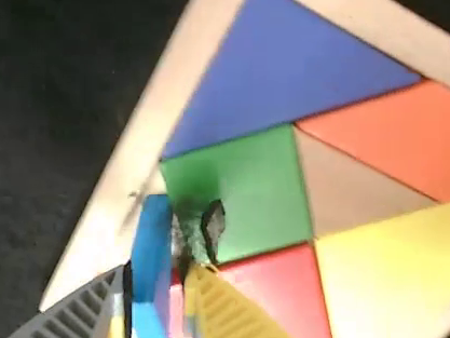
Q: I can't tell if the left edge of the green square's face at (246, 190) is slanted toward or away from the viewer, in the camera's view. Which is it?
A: toward the viewer
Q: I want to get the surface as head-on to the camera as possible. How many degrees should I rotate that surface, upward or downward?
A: turn it upward by 27°
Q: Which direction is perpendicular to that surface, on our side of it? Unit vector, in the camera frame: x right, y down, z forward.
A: x=0.13, y=0.41, z=-0.90
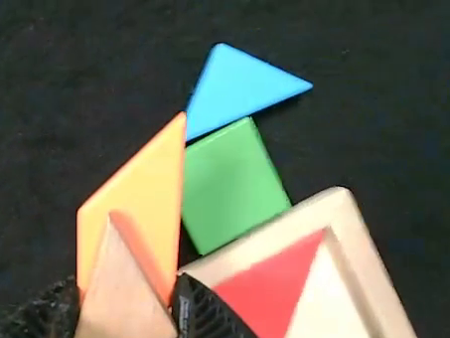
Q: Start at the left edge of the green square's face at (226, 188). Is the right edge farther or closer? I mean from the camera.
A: farther
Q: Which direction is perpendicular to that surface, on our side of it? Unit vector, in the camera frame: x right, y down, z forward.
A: x=0.25, y=0.10, z=-0.96
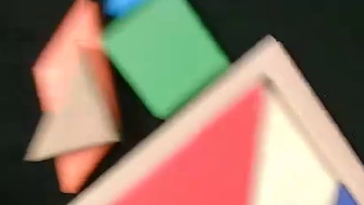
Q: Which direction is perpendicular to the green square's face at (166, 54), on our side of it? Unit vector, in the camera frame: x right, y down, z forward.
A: x=-0.09, y=0.11, z=-0.99
